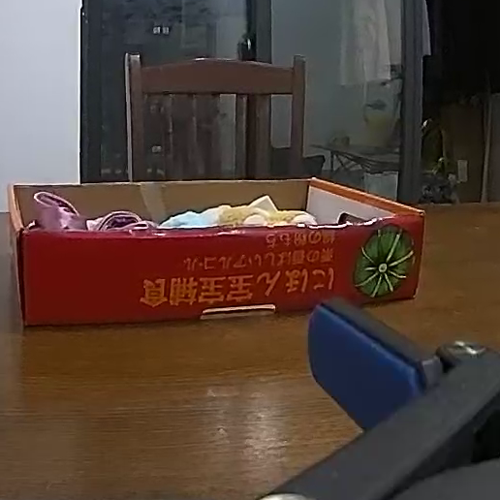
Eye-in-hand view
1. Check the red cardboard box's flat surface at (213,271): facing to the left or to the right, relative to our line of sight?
right
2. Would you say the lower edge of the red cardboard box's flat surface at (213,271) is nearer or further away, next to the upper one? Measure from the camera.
further away
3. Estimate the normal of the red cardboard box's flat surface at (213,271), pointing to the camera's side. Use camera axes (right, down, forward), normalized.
(0.35, 0.25, -0.90)
